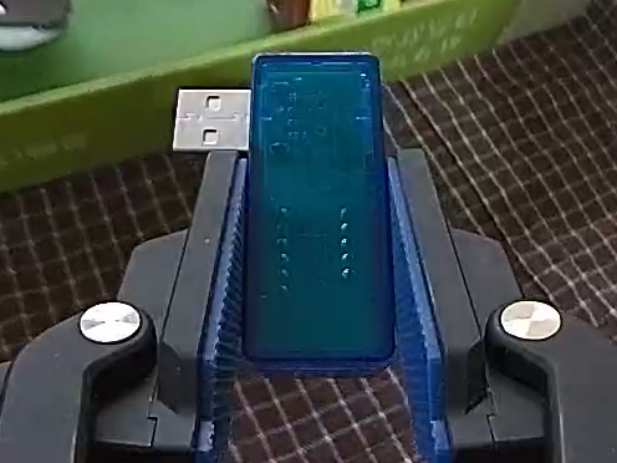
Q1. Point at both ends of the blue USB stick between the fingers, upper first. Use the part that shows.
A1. x=312, y=52 and x=319, y=374

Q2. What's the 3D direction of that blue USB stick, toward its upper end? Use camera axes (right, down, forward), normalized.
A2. x=-0.02, y=-0.98, z=0.18

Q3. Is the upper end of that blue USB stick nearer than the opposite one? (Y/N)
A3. N

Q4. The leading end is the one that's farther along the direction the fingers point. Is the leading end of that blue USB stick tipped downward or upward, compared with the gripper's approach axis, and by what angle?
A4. 45° upward

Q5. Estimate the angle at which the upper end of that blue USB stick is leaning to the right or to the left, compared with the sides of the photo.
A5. 1° to the left

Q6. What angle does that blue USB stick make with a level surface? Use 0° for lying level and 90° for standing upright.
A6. 13°

